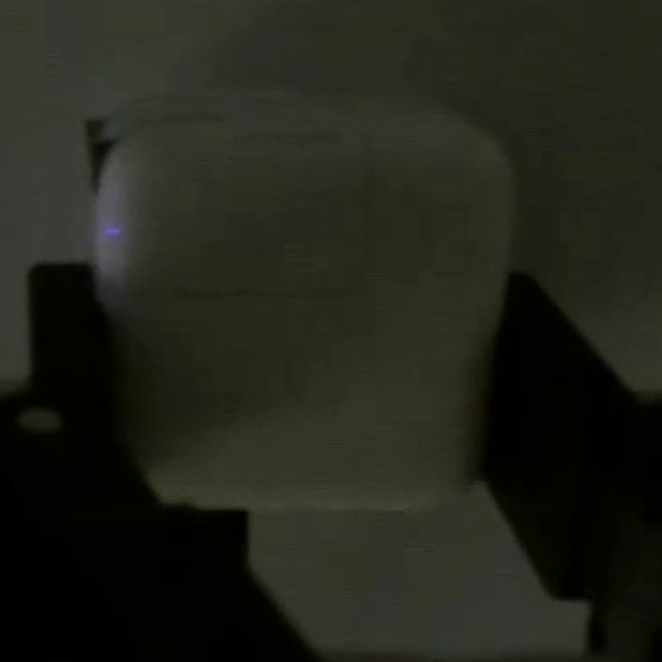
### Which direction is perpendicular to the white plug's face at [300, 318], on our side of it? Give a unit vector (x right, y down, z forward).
[0.18, 0.28, -0.94]

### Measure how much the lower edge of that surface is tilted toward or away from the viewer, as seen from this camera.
Away from the viewer by 16 degrees

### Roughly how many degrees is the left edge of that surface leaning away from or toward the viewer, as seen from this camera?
Toward the viewer by 9 degrees

